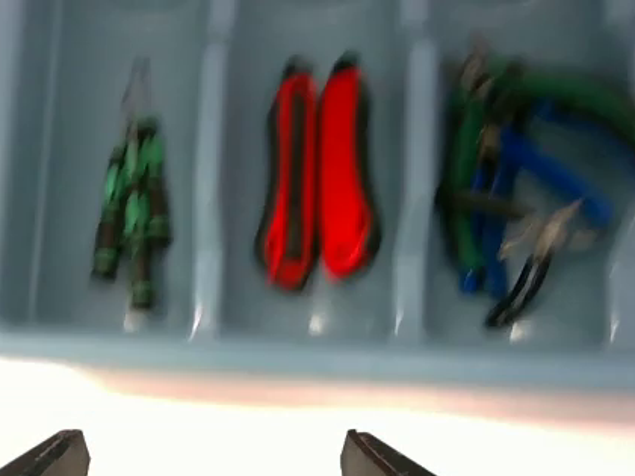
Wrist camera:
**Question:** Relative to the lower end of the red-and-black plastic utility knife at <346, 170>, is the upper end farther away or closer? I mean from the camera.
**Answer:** Farther away.

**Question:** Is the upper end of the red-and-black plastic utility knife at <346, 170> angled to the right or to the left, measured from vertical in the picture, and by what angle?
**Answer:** To the left by 3 deg.

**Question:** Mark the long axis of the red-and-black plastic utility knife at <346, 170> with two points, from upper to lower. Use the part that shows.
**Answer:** <340, 54> and <351, 276>

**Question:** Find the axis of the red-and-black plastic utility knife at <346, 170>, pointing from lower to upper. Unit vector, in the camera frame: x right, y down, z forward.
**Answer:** x=-0.05, y=-0.92, z=0.39

